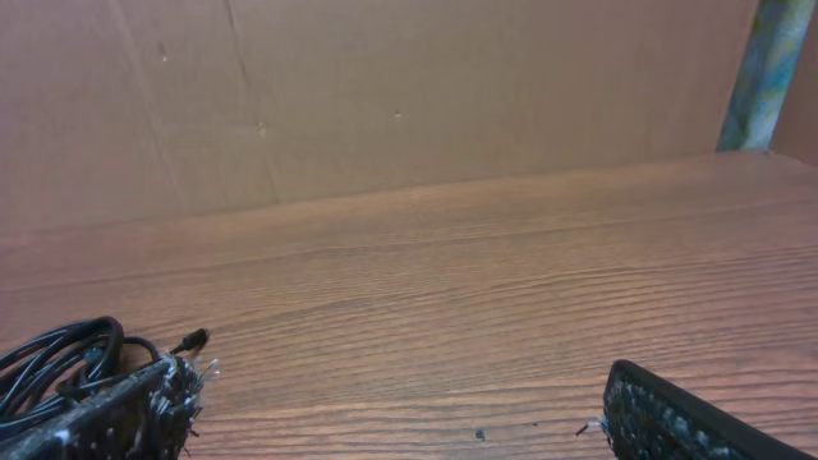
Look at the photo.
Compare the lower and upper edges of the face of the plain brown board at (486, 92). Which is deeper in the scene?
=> Lower
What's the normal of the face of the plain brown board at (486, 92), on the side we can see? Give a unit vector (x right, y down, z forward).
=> [0.05, 0.48, -0.88]
